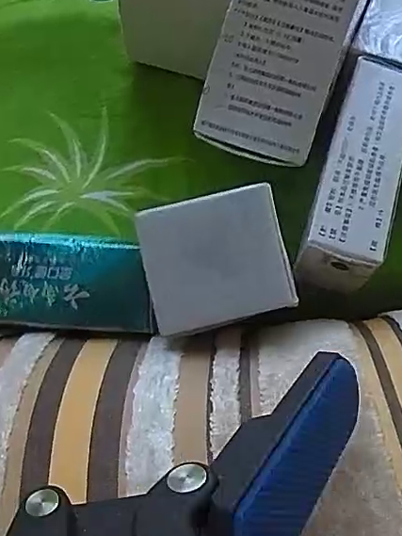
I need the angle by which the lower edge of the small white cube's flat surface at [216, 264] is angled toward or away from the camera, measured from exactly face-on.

away by 2°

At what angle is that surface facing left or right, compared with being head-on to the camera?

left by 4°

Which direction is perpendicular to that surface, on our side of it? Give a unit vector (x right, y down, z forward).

[-0.10, 0.04, -0.99]

